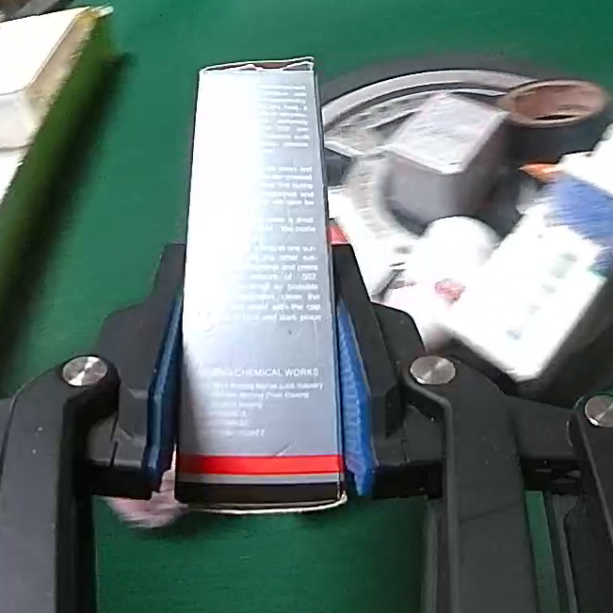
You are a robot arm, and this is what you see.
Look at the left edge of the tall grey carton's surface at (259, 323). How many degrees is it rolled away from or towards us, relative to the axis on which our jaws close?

1 degree towards us

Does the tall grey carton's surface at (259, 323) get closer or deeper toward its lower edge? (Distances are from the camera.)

Closer

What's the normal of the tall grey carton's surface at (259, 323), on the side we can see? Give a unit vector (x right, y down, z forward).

(0.09, -0.31, -0.95)

